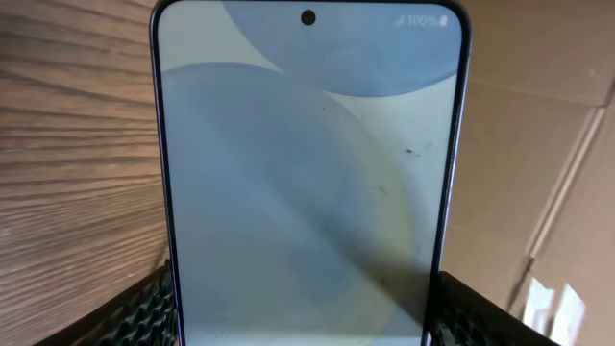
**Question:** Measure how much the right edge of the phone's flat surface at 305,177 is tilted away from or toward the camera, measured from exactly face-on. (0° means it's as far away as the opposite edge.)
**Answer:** 2° toward

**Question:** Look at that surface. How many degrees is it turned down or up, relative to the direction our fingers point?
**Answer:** 14° up

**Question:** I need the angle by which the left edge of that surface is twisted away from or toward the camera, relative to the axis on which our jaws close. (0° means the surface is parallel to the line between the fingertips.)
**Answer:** 1° away

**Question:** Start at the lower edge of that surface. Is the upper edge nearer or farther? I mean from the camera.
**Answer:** Nearer

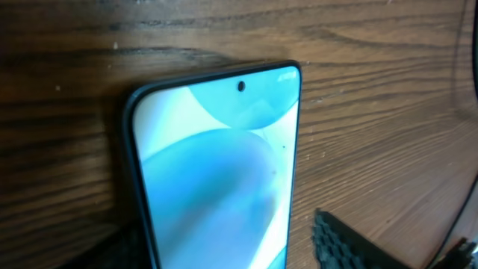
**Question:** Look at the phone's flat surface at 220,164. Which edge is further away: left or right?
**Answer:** Right

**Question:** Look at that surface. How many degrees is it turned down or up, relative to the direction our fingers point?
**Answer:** 7° up

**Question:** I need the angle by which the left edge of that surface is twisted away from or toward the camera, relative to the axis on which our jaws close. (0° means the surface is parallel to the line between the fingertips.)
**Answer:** 33° toward

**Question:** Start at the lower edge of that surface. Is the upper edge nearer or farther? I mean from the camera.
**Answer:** Nearer

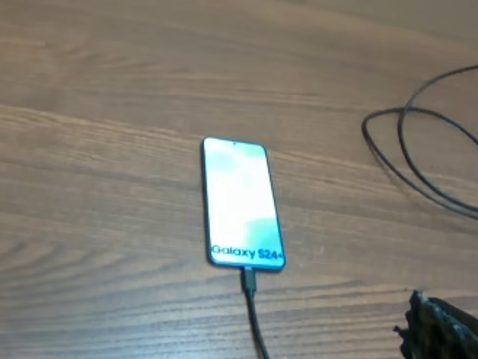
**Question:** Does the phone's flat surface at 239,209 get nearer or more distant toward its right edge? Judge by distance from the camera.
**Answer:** More distant

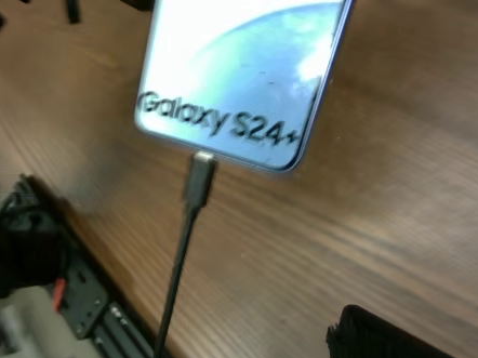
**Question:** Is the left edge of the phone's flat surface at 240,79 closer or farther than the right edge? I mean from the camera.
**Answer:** Farther

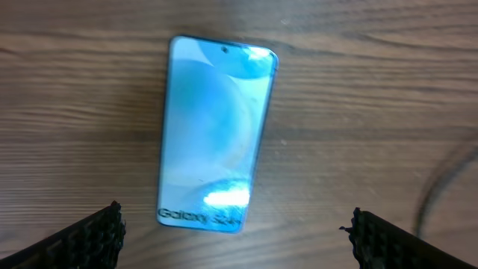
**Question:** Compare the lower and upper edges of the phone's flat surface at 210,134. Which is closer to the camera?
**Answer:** Upper

